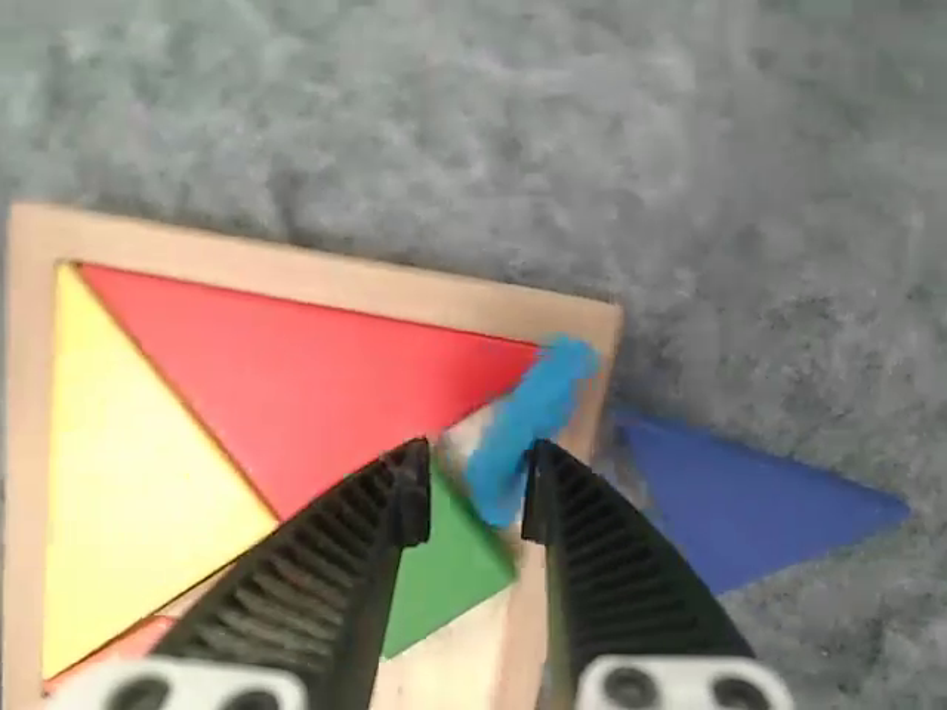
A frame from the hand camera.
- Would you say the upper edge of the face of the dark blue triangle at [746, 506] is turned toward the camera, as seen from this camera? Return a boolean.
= True
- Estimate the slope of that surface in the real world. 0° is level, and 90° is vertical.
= 1°.
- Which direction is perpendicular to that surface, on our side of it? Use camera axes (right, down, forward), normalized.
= [-0.05, 0.24, -0.97]
